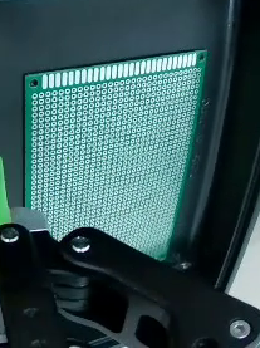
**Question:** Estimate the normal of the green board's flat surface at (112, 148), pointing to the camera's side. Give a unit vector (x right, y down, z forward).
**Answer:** x=0.48, y=0.56, z=-0.67

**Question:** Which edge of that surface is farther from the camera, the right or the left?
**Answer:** the right edge

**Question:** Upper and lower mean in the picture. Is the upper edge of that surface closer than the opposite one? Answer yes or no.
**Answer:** yes

